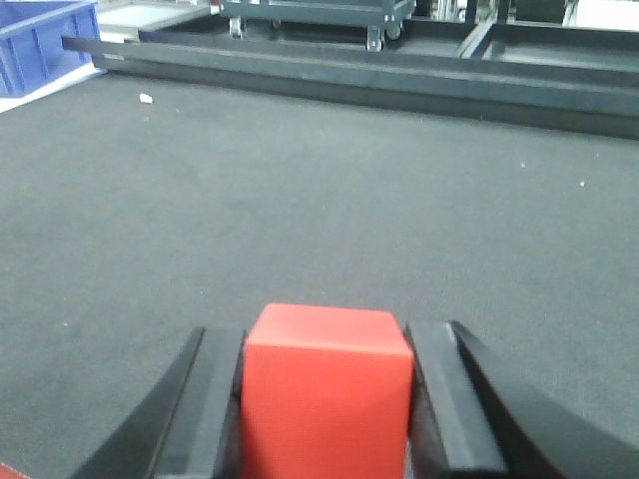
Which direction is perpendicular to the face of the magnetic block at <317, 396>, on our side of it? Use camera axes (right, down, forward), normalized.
(0.01, 0.14, -0.99)
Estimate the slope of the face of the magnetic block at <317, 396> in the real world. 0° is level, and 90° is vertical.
63°
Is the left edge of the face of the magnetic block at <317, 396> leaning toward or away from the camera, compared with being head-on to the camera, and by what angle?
toward by 1°
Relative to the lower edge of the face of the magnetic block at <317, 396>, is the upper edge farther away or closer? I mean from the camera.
closer
